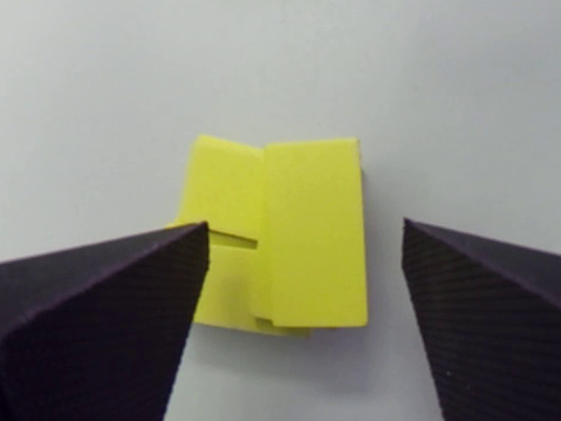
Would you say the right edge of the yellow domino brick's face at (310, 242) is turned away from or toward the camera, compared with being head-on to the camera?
Toward the camera.

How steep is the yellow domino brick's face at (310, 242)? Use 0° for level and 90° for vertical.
2 degrees.

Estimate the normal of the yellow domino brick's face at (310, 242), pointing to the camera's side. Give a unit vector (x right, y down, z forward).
[-0.20, -0.01, -0.98]

